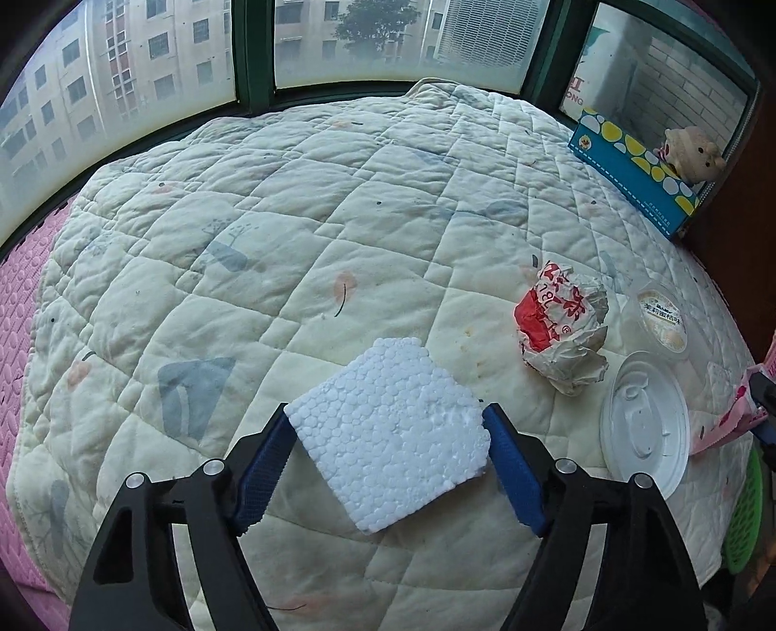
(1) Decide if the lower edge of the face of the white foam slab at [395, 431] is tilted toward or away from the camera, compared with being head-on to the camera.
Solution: Toward.
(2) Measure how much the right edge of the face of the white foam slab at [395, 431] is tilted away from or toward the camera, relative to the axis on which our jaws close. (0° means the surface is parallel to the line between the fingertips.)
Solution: Away by 2 deg.
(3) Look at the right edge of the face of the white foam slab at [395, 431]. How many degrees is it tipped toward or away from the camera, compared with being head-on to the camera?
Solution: Away by 4 deg.
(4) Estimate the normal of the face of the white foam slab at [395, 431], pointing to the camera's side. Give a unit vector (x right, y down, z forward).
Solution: [0.05, -0.55, -0.84]
